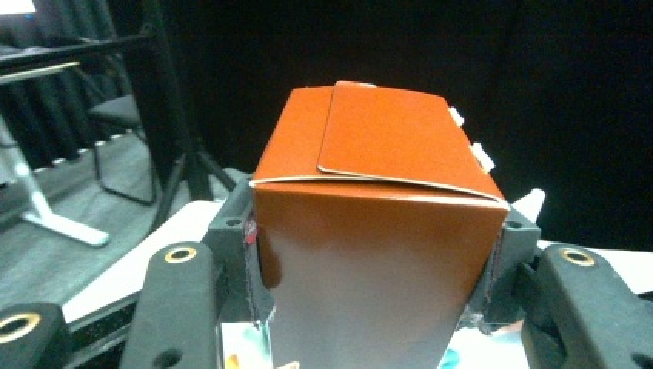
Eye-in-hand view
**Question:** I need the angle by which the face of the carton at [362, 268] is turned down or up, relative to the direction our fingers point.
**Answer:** down by 12 degrees

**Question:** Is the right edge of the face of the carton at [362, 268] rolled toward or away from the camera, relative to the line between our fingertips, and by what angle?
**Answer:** toward the camera by 3 degrees

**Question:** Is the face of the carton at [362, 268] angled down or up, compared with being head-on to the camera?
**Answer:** down

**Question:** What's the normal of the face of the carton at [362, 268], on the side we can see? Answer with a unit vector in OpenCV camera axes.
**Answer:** x=-0.06, y=0.50, z=-0.87

